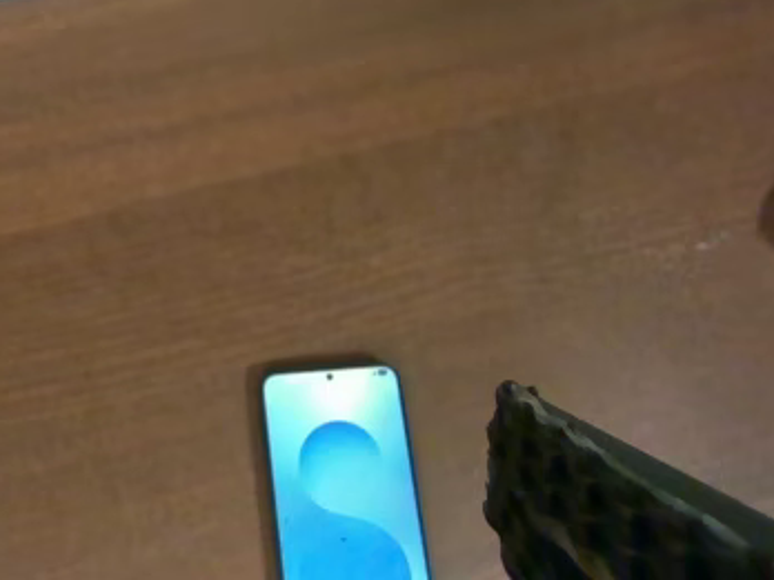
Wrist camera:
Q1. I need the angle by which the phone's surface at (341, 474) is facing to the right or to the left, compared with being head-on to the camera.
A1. to the right by 14 deg

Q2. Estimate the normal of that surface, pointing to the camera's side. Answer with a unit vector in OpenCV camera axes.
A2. (0.31, -0.12, -0.94)

